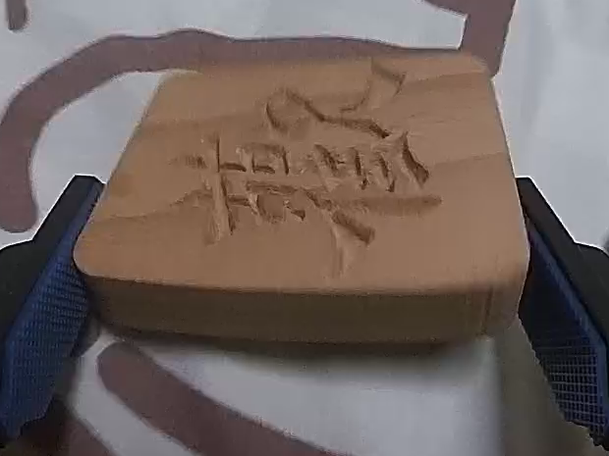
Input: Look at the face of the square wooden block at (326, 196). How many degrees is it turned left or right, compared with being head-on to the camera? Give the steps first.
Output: Normal (right, down, forward): x=-0.09, y=-0.58, z=-0.81
Result: 5° left
